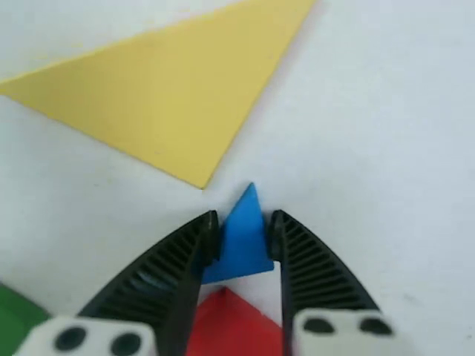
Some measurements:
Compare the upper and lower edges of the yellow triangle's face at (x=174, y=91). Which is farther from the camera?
lower
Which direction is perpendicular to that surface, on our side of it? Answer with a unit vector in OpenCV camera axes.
[-0.07, 0.38, -0.92]
